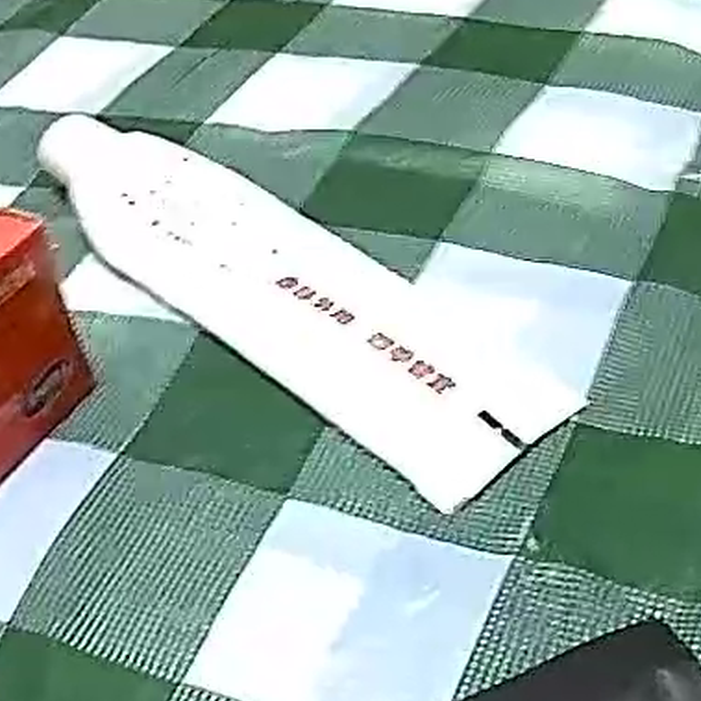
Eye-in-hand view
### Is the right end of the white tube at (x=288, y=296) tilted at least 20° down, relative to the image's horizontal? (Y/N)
Y

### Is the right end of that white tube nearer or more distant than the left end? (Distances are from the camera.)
Nearer.

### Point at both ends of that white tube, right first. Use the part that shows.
(x=530, y=469) and (x=42, y=134)

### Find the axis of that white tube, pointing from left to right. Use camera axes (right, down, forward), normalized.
(0.69, 0.50, -0.53)

